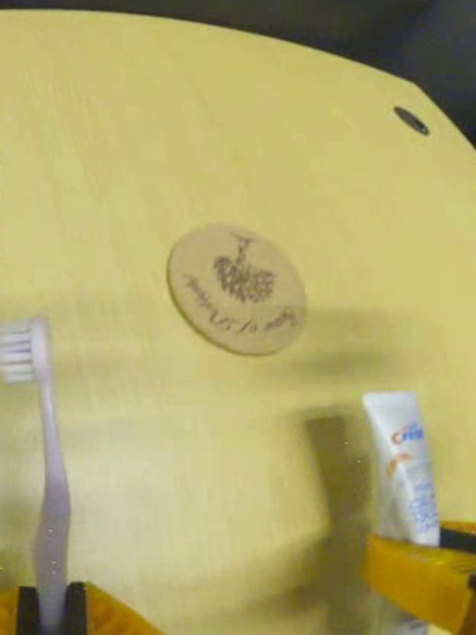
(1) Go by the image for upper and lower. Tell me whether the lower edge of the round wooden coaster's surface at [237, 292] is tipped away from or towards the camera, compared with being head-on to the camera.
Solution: Towards.
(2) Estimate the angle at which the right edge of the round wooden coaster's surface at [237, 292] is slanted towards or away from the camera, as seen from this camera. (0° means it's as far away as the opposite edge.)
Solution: Away by 28 degrees.
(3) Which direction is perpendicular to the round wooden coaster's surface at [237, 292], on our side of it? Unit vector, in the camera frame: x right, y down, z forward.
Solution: [0.44, -0.37, -0.82]
